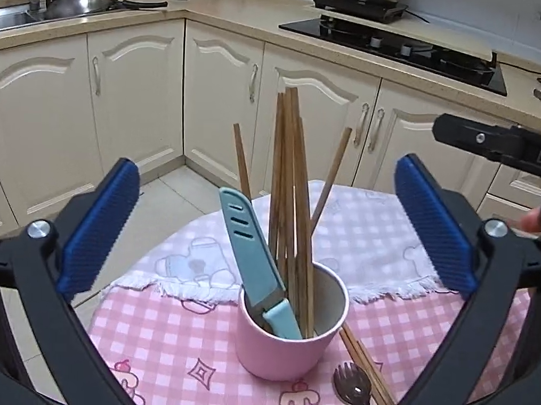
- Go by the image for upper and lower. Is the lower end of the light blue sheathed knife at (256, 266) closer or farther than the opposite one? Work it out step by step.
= Ends: lower (288, 343); upper (227, 186)
Axis, upper to lower (right, down, forward): (0.28, 0.90, 0.35)
Result: Farther.
